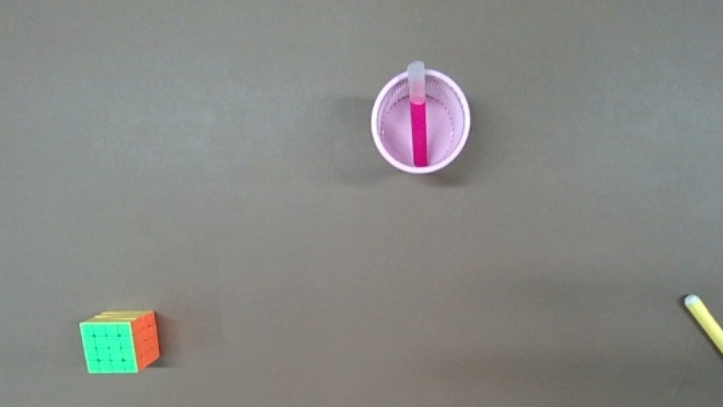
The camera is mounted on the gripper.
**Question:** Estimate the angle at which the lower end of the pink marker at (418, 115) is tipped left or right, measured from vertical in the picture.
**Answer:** right by 3 degrees

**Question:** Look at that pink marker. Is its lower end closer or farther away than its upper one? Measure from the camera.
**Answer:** farther away

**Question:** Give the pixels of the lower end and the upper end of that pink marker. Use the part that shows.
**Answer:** (420, 166) and (416, 61)

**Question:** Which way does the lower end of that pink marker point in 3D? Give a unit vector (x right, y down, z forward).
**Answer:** x=0.13, y=0.59, z=0.80

